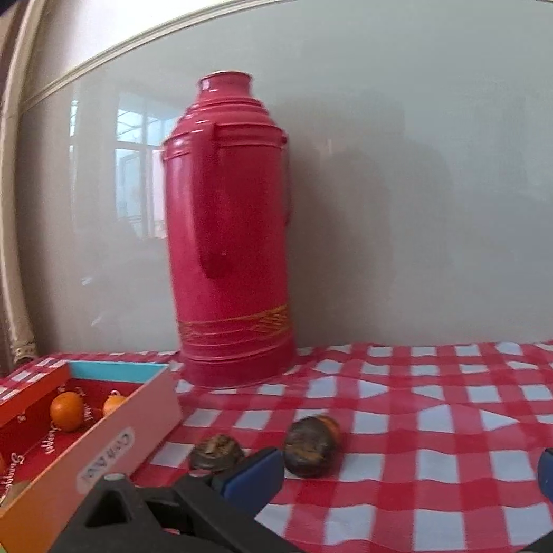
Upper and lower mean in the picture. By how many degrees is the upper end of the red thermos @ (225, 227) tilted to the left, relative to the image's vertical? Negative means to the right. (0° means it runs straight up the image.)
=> 3
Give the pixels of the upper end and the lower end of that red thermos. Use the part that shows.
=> (227, 71) and (243, 385)
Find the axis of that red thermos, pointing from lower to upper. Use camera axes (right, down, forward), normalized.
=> x=-0.08, y=-0.98, z=-0.17
